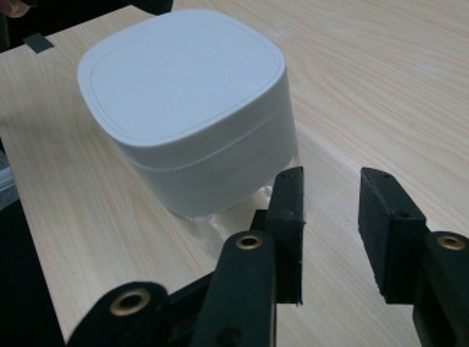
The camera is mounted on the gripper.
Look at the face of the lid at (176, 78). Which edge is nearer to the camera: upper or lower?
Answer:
lower
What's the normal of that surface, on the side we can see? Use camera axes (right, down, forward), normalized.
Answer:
[-0.25, -0.58, -0.78]
